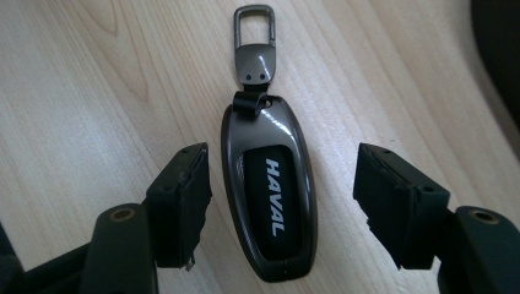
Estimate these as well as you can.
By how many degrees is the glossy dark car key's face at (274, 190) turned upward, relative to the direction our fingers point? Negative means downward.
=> 16
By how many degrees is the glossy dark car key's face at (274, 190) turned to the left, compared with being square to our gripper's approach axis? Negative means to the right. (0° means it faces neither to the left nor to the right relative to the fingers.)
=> 2
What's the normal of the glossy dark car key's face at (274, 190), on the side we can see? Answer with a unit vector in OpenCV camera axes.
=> [-0.02, 0.04, -1.00]
